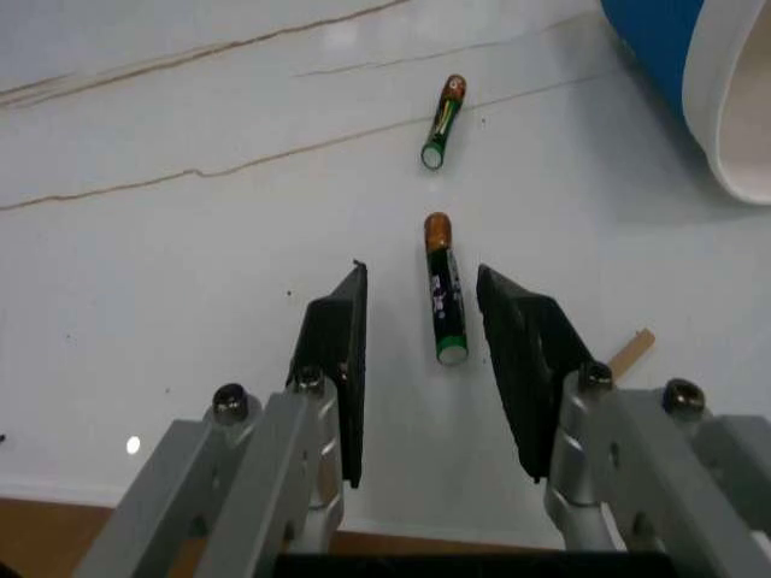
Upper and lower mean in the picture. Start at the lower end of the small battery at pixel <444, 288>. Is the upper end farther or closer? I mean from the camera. farther
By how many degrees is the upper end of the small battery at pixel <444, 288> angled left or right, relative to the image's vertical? 7 deg left
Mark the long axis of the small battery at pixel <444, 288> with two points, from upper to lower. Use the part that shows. <435, 213> and <454, 364>
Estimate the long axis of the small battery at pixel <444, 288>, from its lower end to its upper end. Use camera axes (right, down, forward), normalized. x=-0.05, y=-0.80, z=0.60
